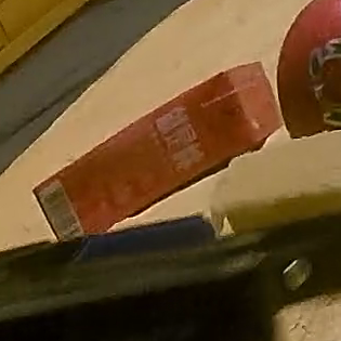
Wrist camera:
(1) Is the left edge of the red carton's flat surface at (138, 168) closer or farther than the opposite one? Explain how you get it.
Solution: Normal (right, down, forward): x=-0.41, y=0.25, z=-0.88
Result: Farther
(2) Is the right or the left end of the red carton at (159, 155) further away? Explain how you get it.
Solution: Ends: right (275, 95); left (48, 224)
Axis, left to right (right, down, forward): x=0.80, y=-0.38, z=-0.46
Result: The left end
